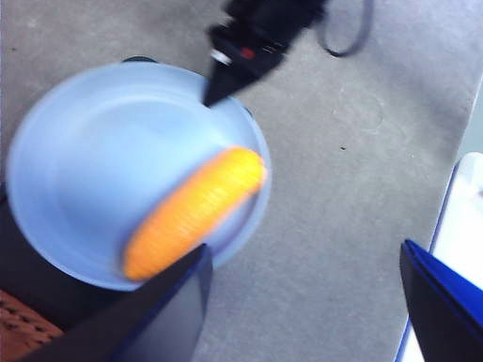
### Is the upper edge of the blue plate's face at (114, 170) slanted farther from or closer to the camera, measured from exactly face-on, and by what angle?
farther from the camera by 21 degrees

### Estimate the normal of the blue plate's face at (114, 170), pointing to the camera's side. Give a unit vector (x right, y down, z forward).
[0.14, -0.33, -0.93]

